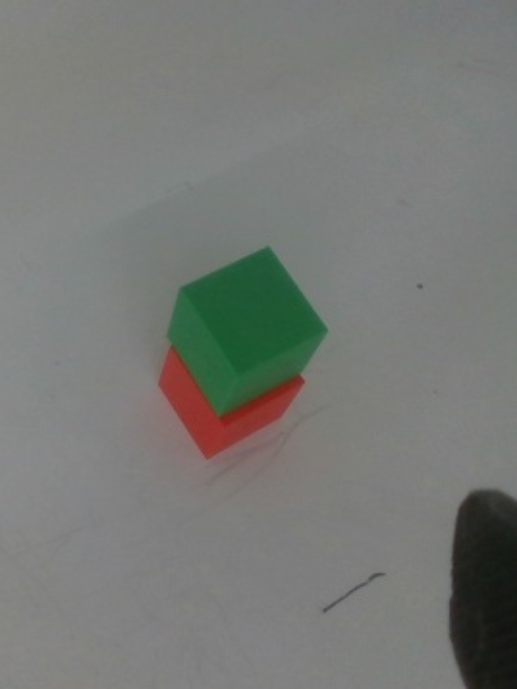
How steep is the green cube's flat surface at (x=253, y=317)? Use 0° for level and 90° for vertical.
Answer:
7 degrees
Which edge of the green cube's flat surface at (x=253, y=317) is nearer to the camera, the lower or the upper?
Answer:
lower
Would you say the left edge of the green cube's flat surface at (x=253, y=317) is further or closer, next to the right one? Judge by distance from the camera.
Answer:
closer
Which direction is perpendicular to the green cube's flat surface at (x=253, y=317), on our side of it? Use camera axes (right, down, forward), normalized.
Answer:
[0.22, -0.38, -0.90]
